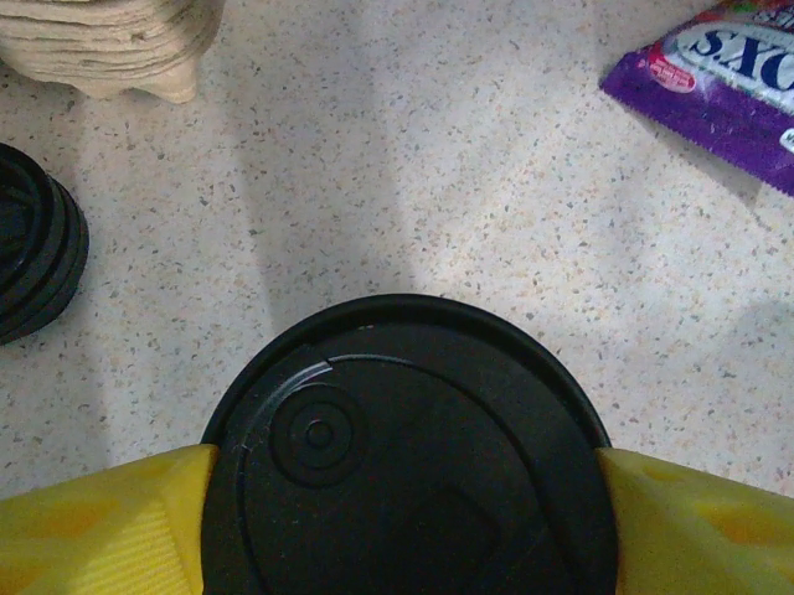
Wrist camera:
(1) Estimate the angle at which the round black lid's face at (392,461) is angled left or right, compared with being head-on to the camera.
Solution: 4° left
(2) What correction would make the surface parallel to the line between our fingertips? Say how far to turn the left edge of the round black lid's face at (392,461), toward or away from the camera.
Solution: Turn it 3° toward the camera
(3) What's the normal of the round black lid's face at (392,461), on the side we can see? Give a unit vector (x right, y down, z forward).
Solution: (-0.06, -0.28, -0.96)
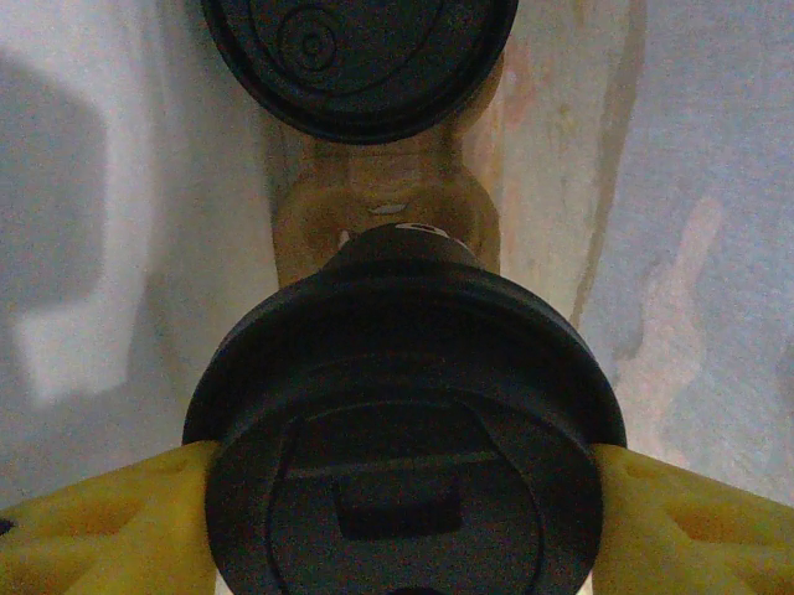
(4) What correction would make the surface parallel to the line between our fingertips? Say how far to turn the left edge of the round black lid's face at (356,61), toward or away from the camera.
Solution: Turn it 2° away from the camera
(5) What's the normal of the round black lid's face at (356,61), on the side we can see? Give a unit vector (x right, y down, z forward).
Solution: (0.02, 0.48, -0.88)
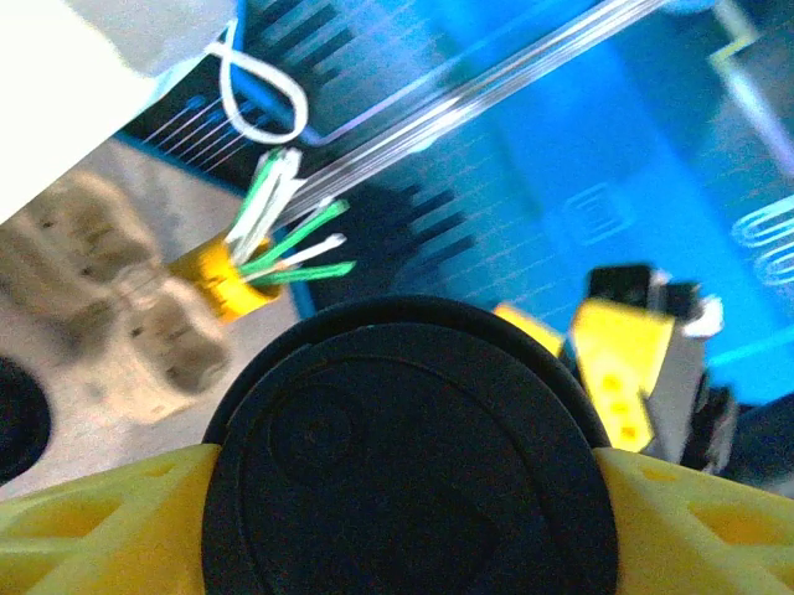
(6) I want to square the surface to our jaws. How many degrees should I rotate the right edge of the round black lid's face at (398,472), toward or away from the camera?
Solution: Turn it 6° away from the camera
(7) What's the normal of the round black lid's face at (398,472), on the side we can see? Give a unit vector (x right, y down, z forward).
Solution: (-0.12, -0.43, -0.90)
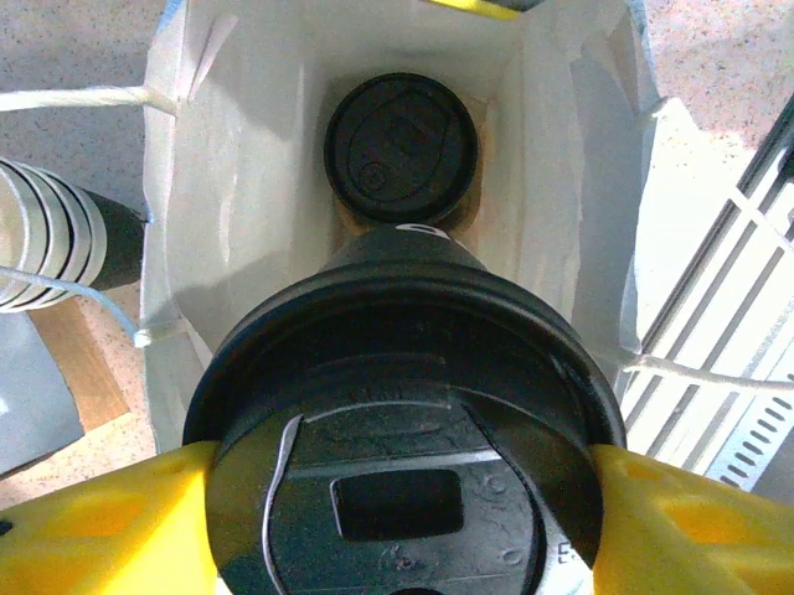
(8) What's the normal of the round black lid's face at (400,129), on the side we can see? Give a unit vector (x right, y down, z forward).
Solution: (-0.05, 0.08, -1.00)
